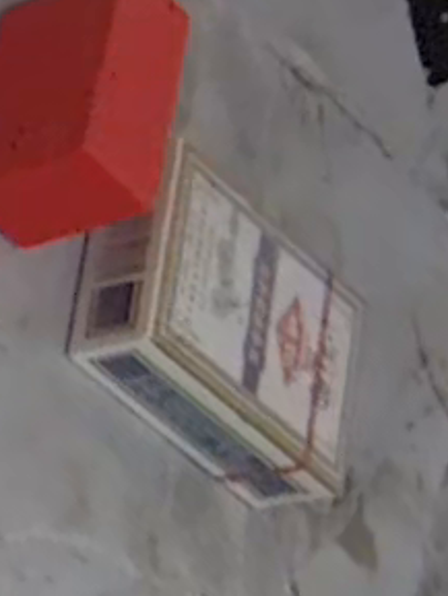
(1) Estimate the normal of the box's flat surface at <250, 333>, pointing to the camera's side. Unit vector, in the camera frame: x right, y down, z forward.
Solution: (0.89, -0.19, -0.41)
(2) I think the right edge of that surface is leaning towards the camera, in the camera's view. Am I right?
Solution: no
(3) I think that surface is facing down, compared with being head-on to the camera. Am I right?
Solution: no
